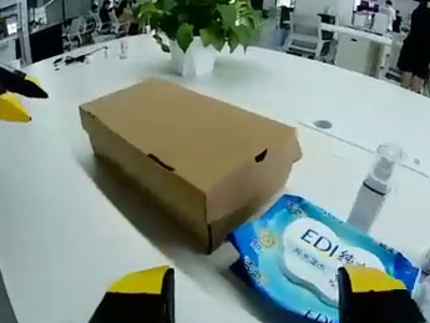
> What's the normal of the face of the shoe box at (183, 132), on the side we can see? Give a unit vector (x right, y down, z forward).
[-0.02, -0.81, -0.58]
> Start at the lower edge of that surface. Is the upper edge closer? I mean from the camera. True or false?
False.
